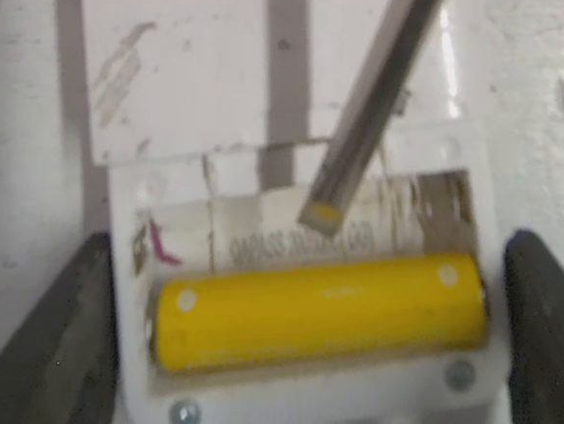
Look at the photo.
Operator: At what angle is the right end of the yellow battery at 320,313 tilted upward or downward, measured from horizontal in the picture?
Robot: 6° up
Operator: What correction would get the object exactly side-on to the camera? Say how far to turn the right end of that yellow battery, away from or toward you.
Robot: turn it 2° toward me
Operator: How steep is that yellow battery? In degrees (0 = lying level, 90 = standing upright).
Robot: 1°
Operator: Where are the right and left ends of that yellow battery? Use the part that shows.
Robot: 485,295 and 154,331
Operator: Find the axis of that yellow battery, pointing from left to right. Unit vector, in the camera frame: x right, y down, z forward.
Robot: [1.00, -0.09, 0.00]
